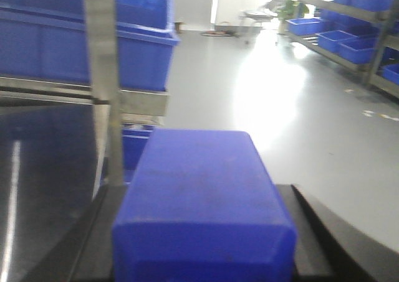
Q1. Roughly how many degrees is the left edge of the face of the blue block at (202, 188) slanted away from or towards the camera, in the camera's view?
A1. towards by 3°

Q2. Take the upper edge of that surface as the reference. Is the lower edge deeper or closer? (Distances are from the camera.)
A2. closer

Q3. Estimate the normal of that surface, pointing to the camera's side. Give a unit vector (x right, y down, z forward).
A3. x=0.02, y=-0.91, z=-0.41

